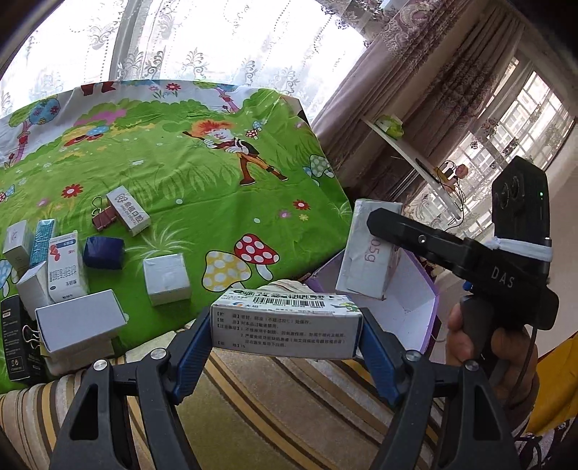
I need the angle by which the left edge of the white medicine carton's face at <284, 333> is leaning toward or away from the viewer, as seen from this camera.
away by 4°

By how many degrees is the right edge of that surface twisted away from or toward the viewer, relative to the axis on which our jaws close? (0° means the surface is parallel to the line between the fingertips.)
toward by 5°

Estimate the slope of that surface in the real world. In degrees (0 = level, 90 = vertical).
46°

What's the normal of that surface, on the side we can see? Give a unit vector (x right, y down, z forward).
[-0.05, -0.06, -1.00]

